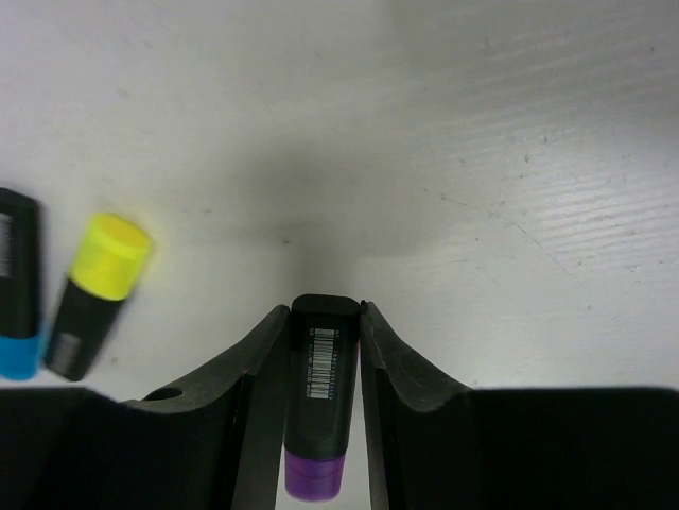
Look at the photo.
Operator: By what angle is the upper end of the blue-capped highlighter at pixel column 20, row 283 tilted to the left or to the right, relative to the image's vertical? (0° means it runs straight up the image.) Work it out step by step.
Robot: Ends: upper column 20, row 189; lower column 20, row 379
Result: 0°
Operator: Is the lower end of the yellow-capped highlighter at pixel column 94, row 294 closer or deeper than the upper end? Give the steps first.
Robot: Ends: lower column 60, row 377; upper column 126, row 218
Axis, upper to lower (right, down, forward): x=-0.55, y=0.70, z=0.46
Result: deeper
